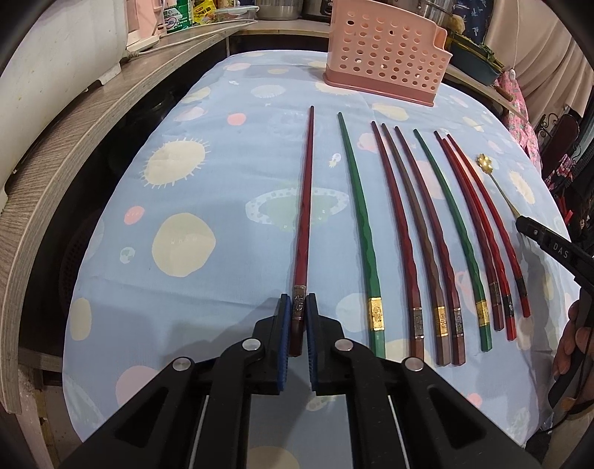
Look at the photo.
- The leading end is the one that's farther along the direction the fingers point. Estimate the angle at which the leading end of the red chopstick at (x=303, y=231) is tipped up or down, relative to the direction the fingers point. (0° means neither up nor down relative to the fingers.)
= 46 degrees up
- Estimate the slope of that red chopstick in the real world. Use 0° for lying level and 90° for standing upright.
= 1 degree
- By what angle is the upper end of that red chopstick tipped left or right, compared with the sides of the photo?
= 4 degrees right
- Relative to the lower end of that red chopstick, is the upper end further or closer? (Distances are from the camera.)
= further
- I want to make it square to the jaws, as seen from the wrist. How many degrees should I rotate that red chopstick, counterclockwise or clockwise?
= turn it 6 degrees counterclockwise
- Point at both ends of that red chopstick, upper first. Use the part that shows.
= (x=311, y=106) and (x=294, y=356)
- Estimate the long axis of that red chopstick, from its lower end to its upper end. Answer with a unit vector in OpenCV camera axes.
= (0.07, -0.86, 0.51)
